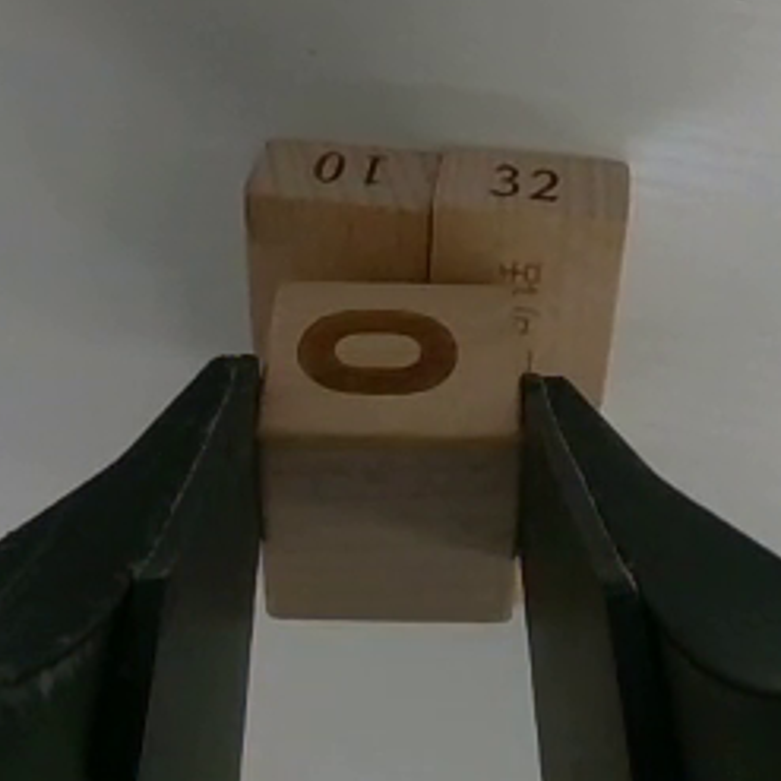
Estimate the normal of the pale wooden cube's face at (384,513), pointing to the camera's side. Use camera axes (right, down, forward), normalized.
[0.00, 0.60, -0.80]

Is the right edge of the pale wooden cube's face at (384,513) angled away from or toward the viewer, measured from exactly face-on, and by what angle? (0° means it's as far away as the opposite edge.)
Toward the viewer by 1 degree

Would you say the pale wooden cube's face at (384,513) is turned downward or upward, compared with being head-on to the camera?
Downward

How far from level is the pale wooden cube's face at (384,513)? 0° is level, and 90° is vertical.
10 degrees

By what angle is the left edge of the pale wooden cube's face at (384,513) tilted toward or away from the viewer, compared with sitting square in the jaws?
0 degrees

